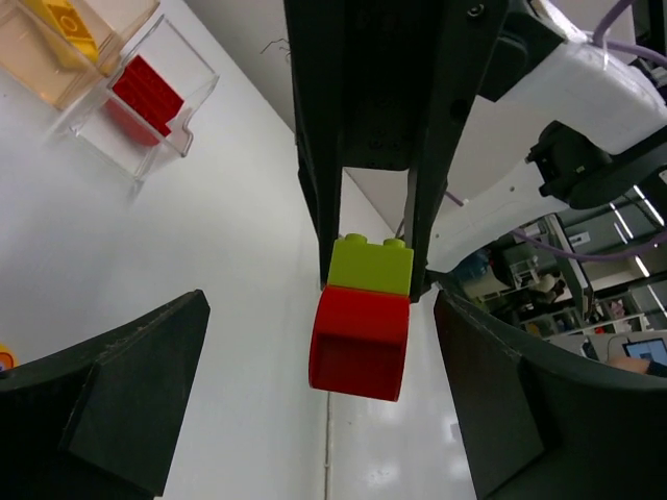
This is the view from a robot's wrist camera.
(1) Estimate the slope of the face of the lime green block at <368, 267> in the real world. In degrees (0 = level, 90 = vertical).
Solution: 59°
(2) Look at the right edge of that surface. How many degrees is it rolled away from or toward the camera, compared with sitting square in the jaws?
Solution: 0°
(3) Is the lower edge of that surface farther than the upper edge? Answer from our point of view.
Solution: No
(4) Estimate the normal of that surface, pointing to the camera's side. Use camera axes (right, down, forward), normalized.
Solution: (-0.01, -0.33, -0.94)
